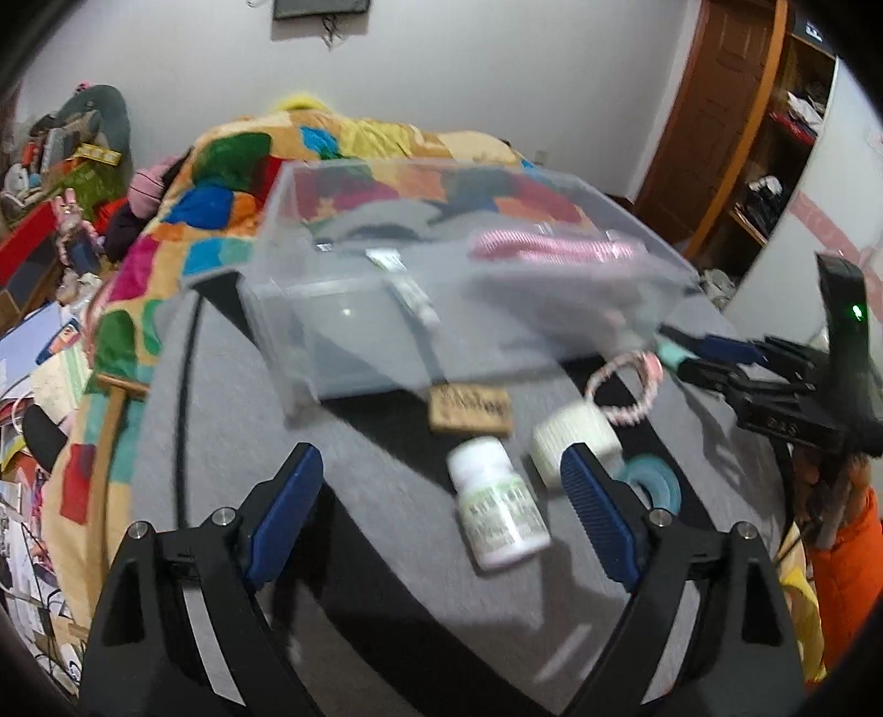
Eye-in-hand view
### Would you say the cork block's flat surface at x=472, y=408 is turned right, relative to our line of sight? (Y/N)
Y

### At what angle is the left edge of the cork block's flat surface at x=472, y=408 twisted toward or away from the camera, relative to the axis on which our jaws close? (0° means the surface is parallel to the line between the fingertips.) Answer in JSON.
{"direction": "toward", "degrees": 7}

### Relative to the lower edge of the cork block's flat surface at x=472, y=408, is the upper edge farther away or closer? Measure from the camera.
farther away

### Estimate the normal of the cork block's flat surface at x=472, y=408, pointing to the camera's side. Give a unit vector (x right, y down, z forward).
[0.14, -0.65, -0.75]

